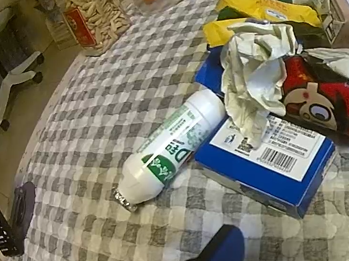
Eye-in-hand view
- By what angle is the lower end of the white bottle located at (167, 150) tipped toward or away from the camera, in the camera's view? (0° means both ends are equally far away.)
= 0°
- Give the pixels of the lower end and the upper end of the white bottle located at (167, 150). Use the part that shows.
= (119, 205) and (219, 98)
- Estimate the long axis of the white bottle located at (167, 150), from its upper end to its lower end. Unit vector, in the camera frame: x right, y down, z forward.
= [-0.73, 0.68, -0.05]
